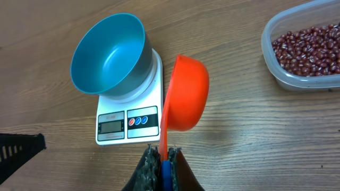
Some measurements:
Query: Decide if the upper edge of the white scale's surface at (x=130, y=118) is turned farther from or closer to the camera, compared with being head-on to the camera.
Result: farther from the camera
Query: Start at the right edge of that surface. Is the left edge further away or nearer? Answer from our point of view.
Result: further away
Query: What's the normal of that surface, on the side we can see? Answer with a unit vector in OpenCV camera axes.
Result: (-0.36, -0.25, -0.90)
